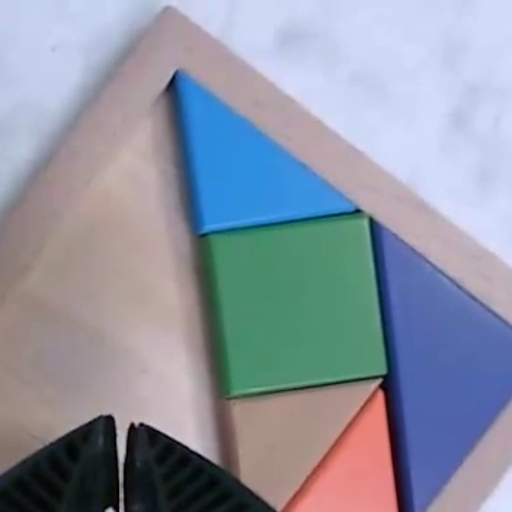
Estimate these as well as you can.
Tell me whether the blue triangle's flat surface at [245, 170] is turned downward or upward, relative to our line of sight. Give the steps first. Normal (right, down, forward): (0.19, -0.15, -0.97)
Result: Upward.
